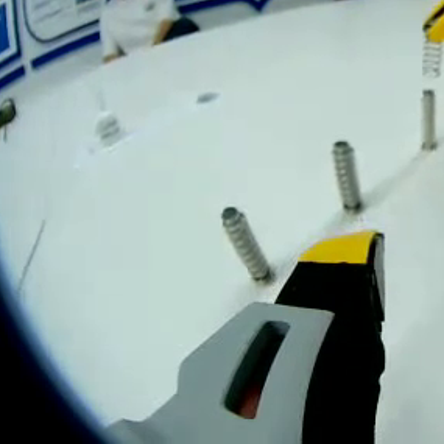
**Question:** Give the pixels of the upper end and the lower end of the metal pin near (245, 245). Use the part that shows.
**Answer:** (227, 207) and (266, 282)

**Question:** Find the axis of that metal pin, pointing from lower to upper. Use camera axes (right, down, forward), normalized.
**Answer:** [-0.35, -0.71, -0.61]

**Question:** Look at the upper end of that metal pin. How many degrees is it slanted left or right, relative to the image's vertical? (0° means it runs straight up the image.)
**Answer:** Left by 28 deg

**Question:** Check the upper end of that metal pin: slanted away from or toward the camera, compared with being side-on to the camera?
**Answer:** Toward

